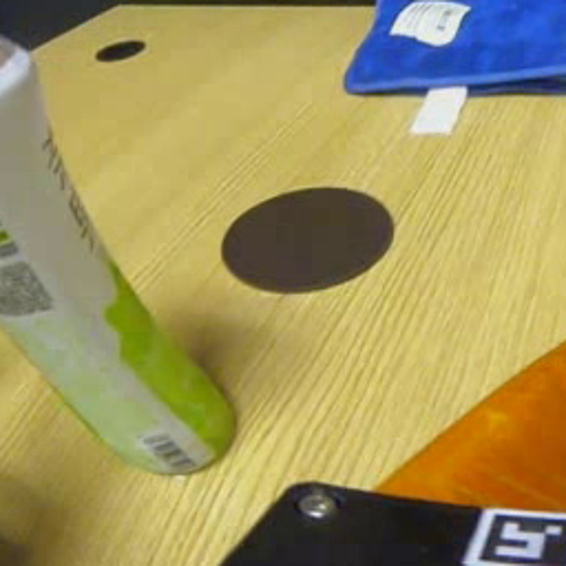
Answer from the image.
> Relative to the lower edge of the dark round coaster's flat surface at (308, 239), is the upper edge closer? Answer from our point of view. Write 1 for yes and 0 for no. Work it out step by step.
Normal (right, down, forward): (-0.25, -0.73, -0.64)
Result: 0
